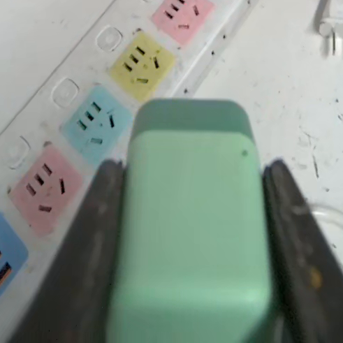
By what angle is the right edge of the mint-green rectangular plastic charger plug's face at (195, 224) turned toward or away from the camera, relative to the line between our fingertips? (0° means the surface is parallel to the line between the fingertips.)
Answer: 0 deg
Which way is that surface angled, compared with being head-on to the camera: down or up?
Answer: Up
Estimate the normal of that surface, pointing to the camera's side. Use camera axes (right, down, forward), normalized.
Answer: [-0.02, -0.50, -0.87]
